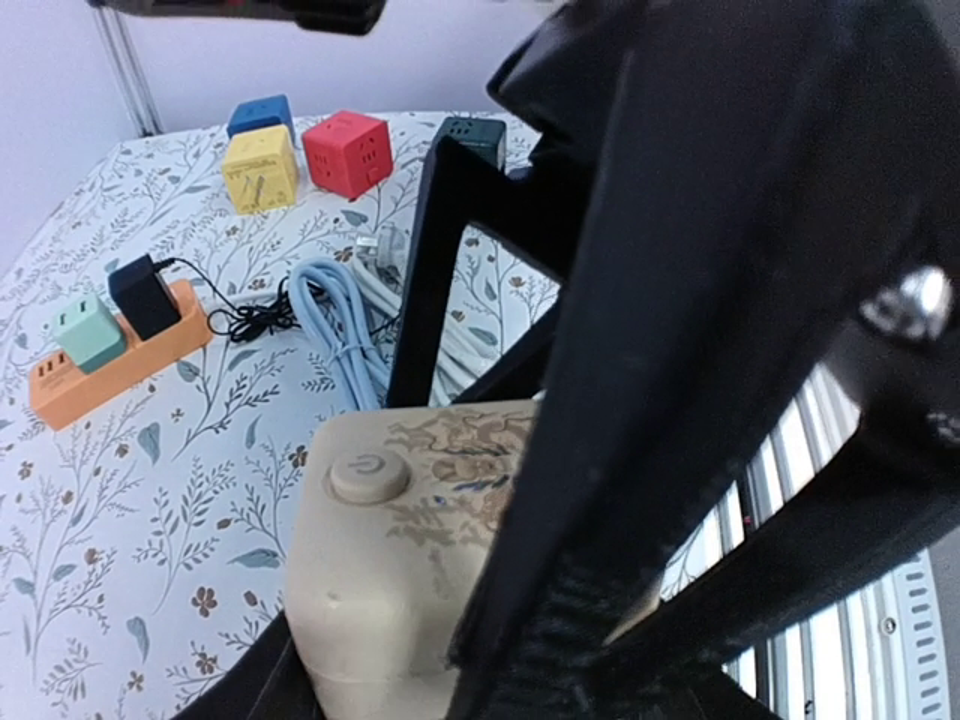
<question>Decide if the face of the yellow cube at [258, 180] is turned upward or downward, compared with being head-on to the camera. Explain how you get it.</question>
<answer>Normal (right, down, forward): [0.19, 0.77, -0.61]
Result: downward</answer>
